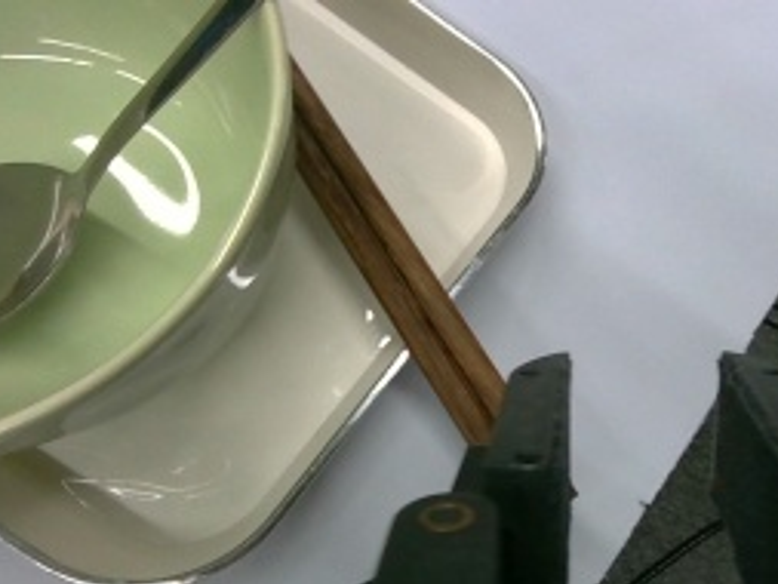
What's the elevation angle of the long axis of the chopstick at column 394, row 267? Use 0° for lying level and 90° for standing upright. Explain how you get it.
Ends: upper column 273, row 72; lower column 499, row 434
Axis, lower to upper (right, down, forward): (-0.48, -0.81, 0.34)
Up: (-0.07, -0.31, -0.95)
Result: 2°
